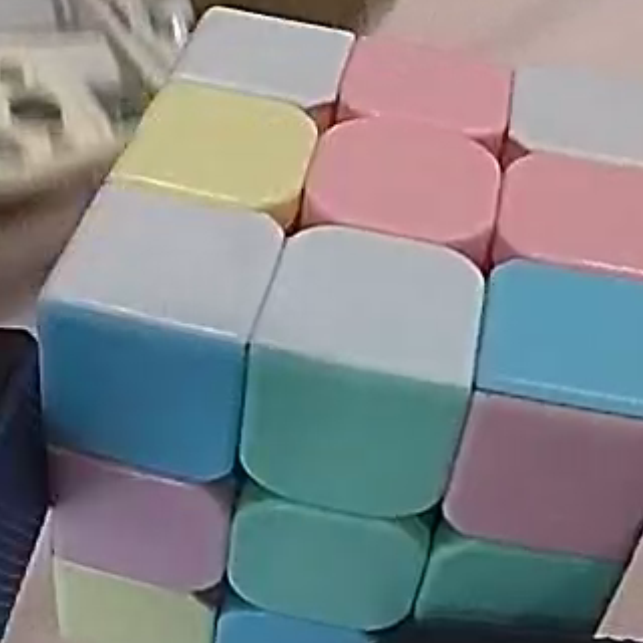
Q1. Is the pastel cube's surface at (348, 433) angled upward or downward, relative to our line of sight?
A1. Downward

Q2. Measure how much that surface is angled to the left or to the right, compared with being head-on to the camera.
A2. 13 degrees to the left

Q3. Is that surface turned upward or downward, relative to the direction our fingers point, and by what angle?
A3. 11 degrees downward

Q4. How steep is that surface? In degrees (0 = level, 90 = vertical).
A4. 75 degrees

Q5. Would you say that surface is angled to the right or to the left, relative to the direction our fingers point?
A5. To the left

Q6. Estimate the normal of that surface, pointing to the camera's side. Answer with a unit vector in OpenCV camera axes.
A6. (-0.18, 0.62, -0.77)

